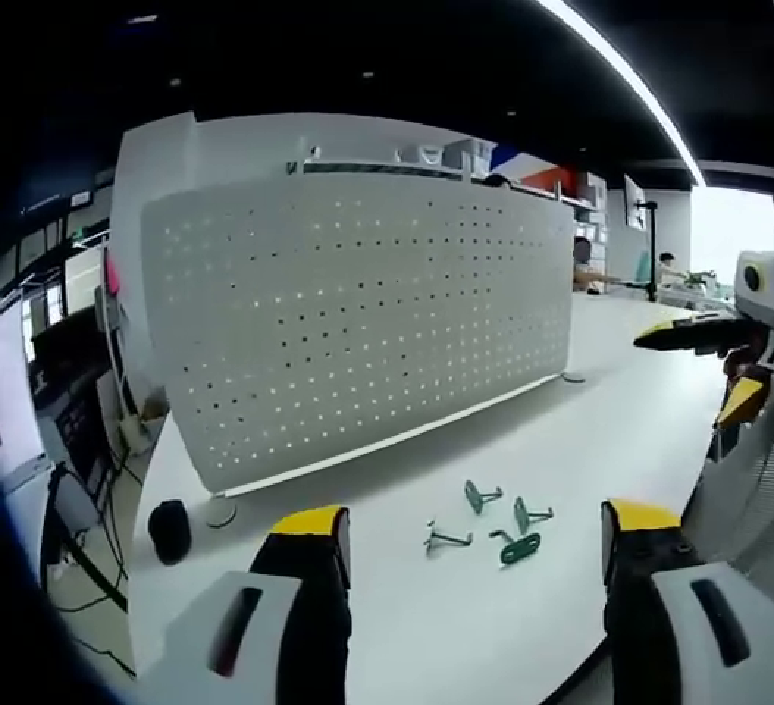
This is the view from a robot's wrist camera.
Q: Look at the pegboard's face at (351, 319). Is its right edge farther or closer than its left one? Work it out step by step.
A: Normal (right, down, forward): (0.41, 0.23, -0.88)
Result: Farther
